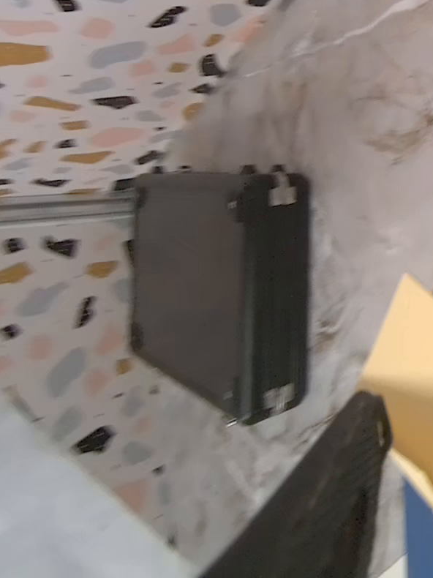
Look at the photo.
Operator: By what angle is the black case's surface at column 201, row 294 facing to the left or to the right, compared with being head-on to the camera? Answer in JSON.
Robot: {"direction": "left", "degrees": 69}
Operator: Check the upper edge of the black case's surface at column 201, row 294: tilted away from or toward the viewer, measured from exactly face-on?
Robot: toward
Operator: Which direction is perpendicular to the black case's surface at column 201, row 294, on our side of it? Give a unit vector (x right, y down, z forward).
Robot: x=-0.92, y=0.12, z=-0.38
